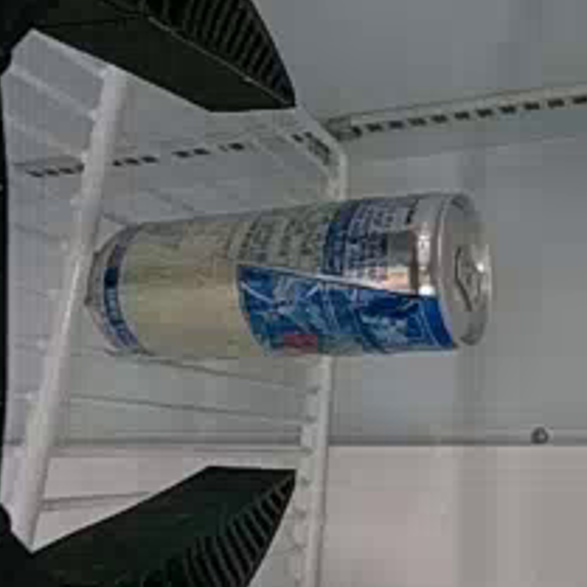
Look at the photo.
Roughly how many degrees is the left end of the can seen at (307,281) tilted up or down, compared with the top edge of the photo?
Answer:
down by 3 degrees
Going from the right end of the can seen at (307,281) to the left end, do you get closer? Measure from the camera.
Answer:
no
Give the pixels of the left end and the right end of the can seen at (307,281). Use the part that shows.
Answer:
(87,292) and (490,272)
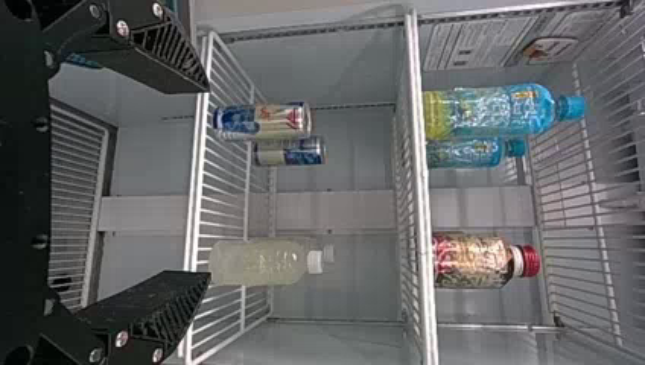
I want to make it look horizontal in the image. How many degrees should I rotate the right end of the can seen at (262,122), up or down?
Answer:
turn it down by 2 degrees
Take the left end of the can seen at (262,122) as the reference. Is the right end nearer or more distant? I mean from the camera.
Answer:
nearer
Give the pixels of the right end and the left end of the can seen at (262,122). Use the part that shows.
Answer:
(311,120) and (212,123)
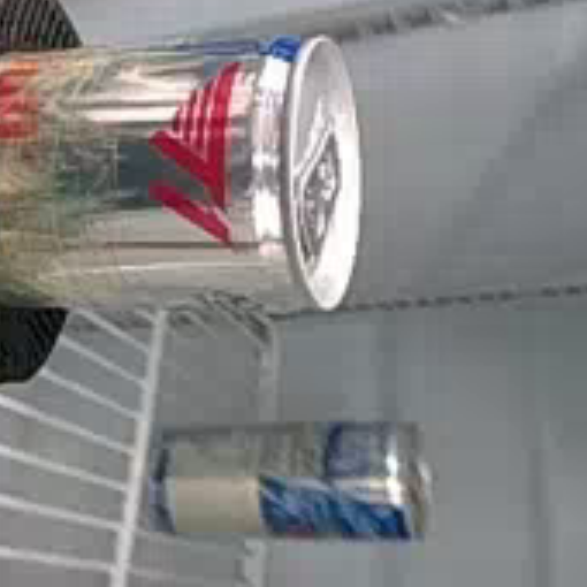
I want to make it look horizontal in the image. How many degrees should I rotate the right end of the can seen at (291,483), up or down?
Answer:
turn it up by 1 degree
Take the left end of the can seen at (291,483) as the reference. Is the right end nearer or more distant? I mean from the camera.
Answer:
nearer
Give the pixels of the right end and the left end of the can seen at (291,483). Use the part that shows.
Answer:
(430,485) and (151,481)
